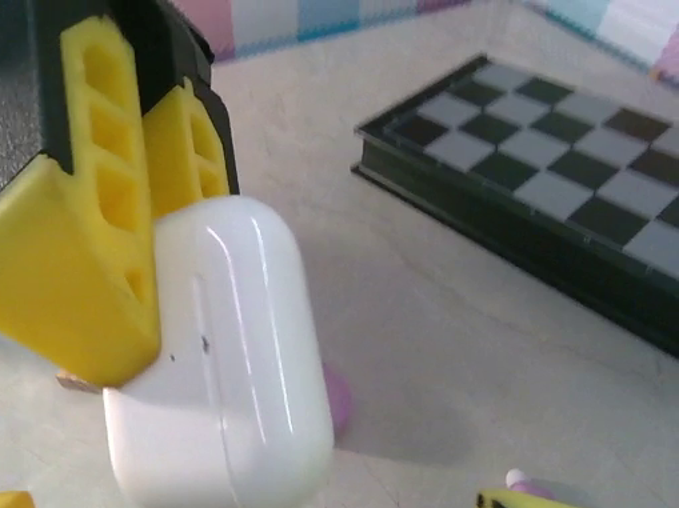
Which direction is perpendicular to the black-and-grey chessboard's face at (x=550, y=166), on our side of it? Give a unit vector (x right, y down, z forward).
[0.05, -0.71, -0.71]
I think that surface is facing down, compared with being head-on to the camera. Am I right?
no
